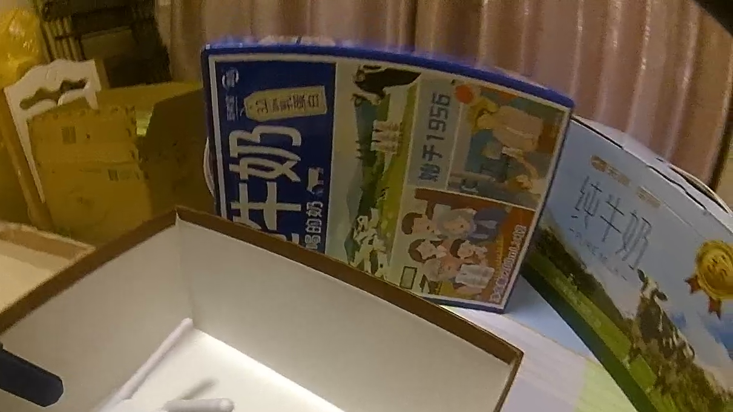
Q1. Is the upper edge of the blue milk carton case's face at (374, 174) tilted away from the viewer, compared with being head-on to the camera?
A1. no

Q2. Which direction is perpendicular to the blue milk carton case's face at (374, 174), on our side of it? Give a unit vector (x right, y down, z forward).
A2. x=0.08, y=0.45, z=-0.89

